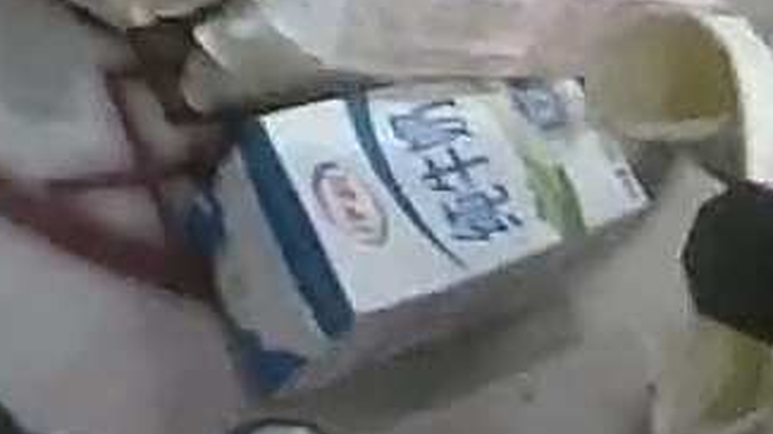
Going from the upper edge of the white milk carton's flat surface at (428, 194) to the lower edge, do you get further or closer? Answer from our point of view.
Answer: Closer.
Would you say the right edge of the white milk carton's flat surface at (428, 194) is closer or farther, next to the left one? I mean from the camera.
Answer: Farther.
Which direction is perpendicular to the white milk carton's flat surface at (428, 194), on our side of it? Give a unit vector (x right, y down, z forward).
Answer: x=0.53, y=-0.54, z=-0.65
